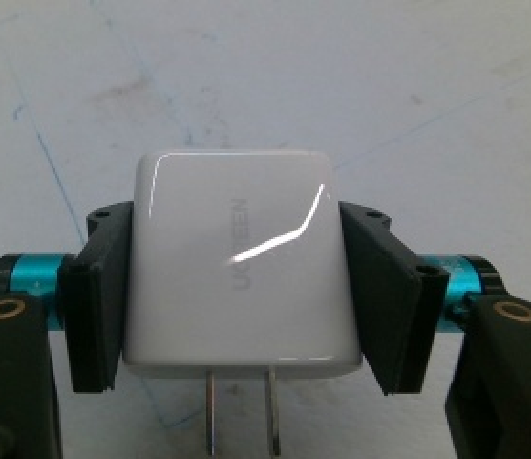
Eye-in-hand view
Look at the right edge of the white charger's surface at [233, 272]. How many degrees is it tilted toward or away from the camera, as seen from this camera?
6° away

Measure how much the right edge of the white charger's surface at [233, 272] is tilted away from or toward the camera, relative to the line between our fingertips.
1° away

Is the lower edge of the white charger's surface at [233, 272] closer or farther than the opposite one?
Closer

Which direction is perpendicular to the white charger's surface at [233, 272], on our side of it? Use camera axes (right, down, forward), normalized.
(0.16, -0.43, -0.89)

